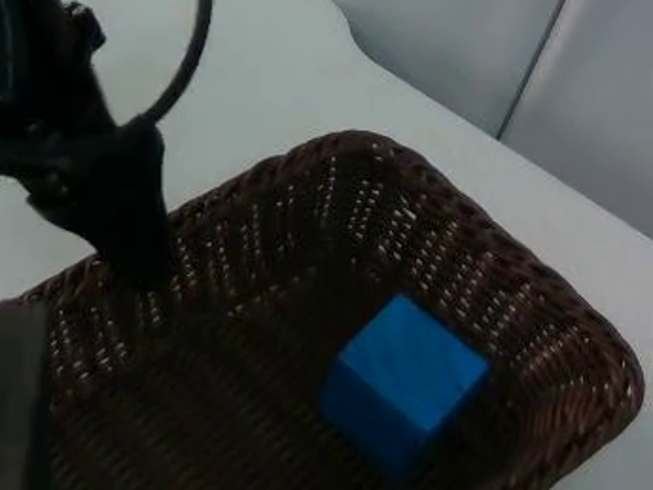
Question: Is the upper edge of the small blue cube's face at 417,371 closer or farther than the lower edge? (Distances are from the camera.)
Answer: Farther.

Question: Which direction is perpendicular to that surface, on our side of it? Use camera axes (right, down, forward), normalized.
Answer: [0.22, -0.56, -0.80]

